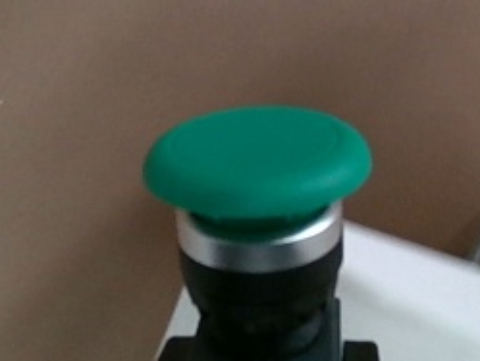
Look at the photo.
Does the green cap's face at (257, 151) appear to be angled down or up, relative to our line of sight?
Up

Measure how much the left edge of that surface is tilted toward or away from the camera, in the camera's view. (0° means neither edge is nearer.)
Away by 5 degrees

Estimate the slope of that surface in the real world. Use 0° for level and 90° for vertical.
83 degrees

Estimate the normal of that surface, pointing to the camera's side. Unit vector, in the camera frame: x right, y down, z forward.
(-0.05, -0.88, -0.48)

